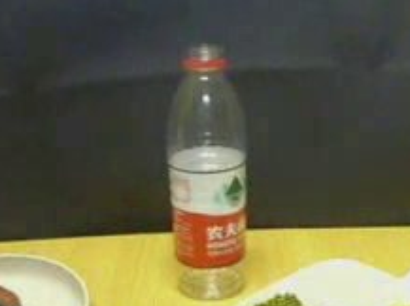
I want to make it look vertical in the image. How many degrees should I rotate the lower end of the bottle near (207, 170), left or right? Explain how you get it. Ends: lower (209, 297); upper (204, 44)
Result: Turn it left by 1°
